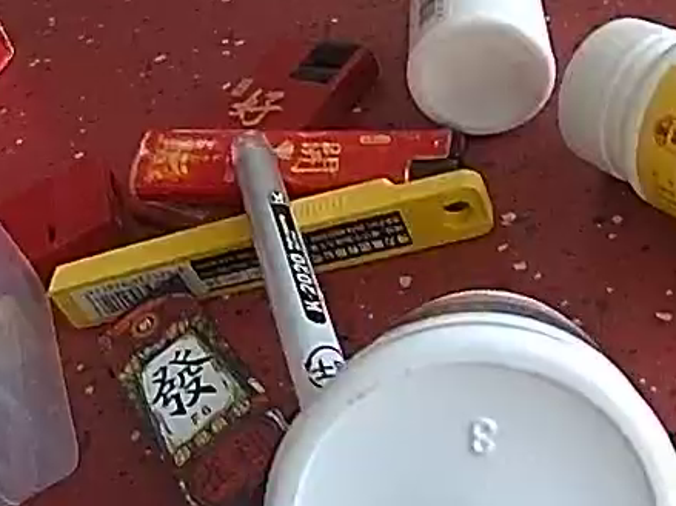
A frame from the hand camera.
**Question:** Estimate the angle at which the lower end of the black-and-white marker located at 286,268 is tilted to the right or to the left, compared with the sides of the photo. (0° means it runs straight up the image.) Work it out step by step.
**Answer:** Ends: lower 329,403; upper 247,131
Result: 17 degrees to the right

